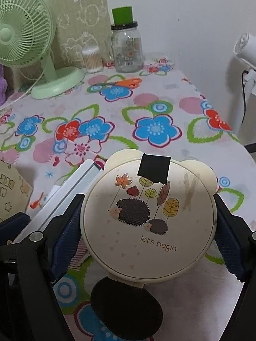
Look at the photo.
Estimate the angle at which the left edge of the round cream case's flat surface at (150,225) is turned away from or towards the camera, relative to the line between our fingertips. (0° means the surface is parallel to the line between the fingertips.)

Away by 5 deg.

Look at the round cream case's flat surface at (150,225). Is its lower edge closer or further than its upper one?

Closer.

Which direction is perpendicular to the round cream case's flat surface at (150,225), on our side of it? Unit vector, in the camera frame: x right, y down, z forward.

[-0.16, -0.54, -0.83]

